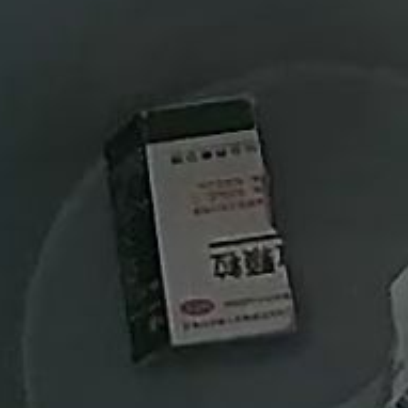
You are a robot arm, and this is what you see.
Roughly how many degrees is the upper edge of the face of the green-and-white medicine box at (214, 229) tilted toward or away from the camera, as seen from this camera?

16° away from the camera

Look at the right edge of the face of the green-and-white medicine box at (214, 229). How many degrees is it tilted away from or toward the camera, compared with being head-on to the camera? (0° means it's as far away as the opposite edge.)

8° toward the camera

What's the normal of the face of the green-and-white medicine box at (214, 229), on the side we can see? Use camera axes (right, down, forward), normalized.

(-0.13, -0.29, -0.95)

